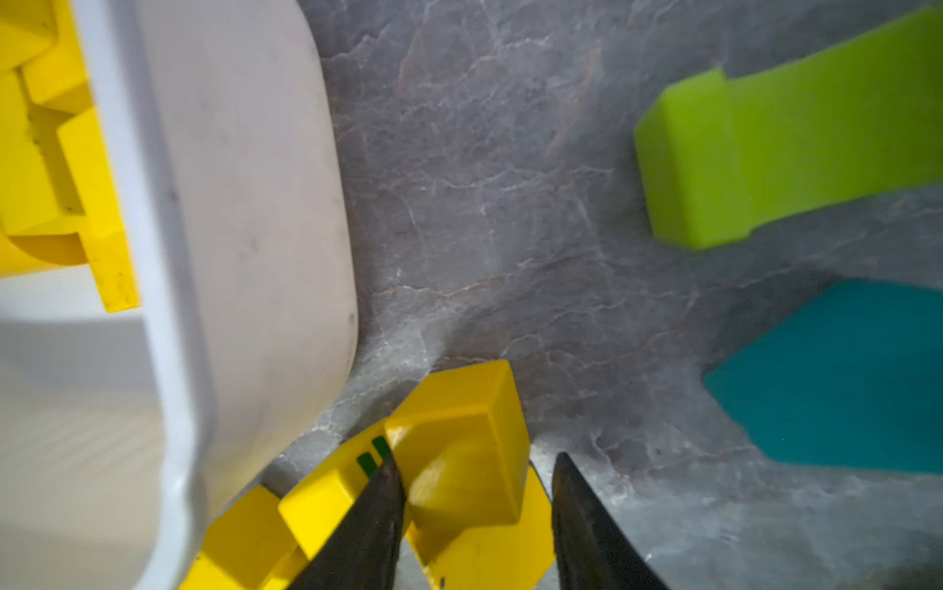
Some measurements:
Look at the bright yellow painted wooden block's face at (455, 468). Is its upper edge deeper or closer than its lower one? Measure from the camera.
Closer
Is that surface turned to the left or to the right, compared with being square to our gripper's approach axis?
To the left
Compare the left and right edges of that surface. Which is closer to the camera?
The right edge
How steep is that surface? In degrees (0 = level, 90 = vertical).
2°
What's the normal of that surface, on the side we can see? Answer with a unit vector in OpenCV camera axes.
(-0.22, 0.20, -0.96)
